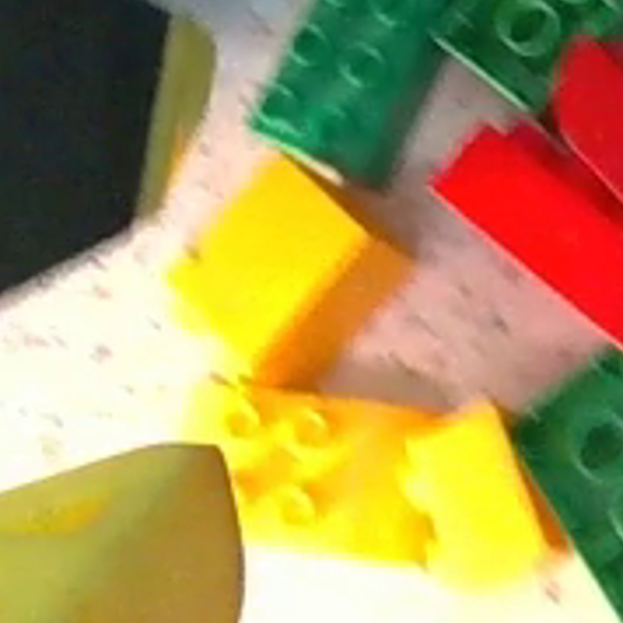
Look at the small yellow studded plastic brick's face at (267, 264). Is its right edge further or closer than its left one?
closer
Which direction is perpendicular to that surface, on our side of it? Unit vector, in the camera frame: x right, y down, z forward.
(-0.42, -0.18, -0.89)
